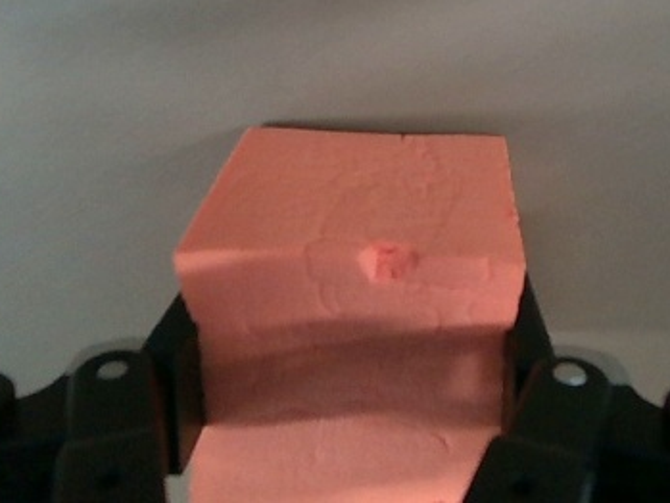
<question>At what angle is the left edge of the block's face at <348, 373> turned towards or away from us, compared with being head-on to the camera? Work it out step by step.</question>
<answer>Normal (right, down, forward): [-0.09, 0.54, -0.84]
Result: Away from us by 5 degrees</answer>
